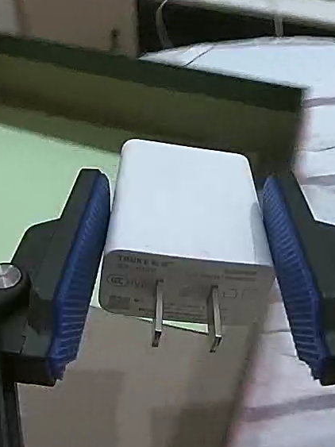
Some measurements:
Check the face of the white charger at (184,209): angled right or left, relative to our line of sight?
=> Right.
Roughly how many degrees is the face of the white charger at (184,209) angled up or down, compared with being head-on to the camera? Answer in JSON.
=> {"direction": "up", "degrees": 47}
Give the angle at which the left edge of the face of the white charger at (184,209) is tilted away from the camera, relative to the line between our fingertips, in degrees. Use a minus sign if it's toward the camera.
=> -7
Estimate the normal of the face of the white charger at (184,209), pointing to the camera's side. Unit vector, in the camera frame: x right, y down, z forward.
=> (0.11, -0.71, -0.70)
